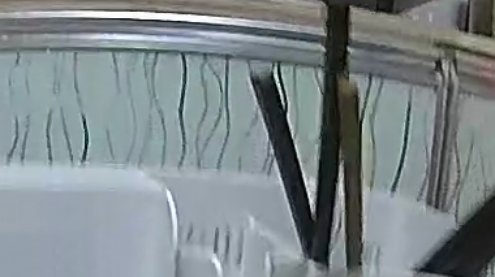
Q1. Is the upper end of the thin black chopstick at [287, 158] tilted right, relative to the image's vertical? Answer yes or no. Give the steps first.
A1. Ends: upper [260, 68]; lower [310, 250]
Result: no

